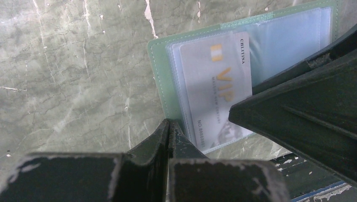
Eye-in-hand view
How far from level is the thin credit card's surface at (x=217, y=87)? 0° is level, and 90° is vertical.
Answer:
9°
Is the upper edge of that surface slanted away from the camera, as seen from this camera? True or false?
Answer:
False
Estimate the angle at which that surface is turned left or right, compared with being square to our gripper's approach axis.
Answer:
4° right
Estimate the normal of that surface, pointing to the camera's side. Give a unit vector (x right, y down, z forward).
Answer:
(0.06, 0.26, -0.96)
